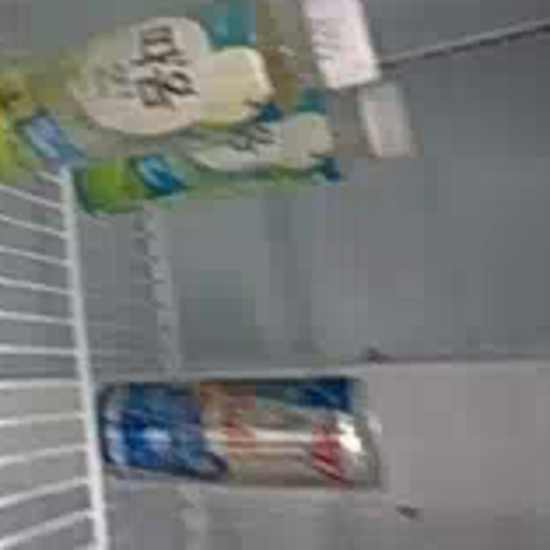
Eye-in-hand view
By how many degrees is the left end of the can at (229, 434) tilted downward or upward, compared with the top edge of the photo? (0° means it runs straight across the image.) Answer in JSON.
{"direction": "up", "degrees": 1}
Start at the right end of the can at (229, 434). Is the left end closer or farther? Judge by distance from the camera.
Farther
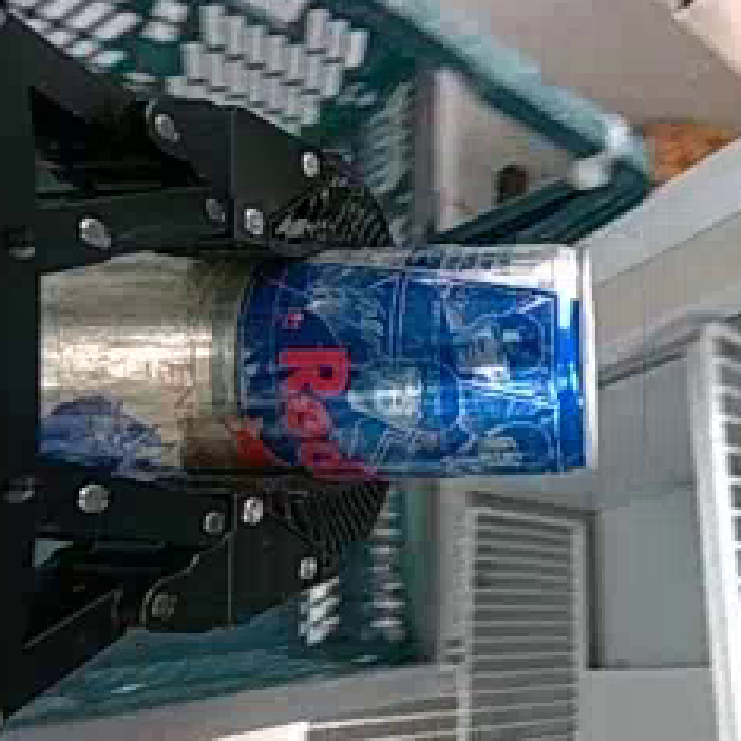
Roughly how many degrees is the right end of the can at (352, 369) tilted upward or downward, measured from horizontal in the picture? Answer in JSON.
{"direction": "up", "degrees": 1}
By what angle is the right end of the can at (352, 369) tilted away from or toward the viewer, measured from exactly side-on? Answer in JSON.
{"direction": "toward", "degrees": 23}
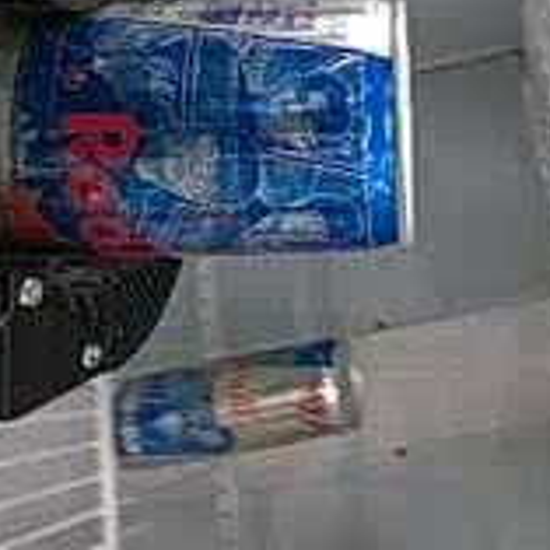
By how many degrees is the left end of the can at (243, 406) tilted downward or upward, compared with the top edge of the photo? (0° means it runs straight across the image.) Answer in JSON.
{"direction": "down", "degrees": 9}
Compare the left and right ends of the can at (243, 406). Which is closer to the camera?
Right
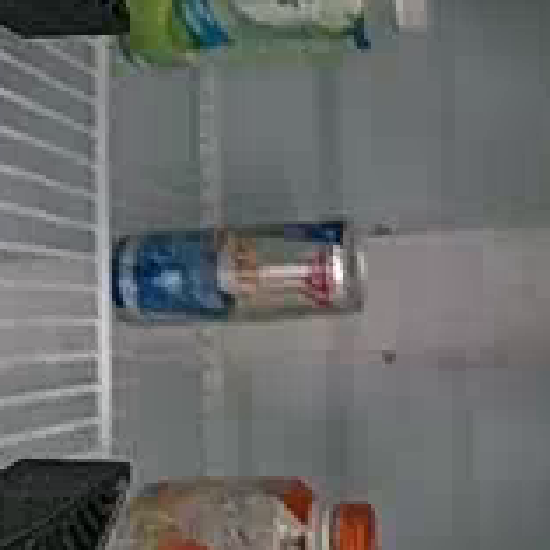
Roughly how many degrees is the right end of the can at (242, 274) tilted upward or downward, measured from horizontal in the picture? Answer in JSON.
{"direction": "up", "degrees": 3}
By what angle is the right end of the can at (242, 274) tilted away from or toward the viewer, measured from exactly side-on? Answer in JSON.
{"direction": "toward", "degrees": 20}
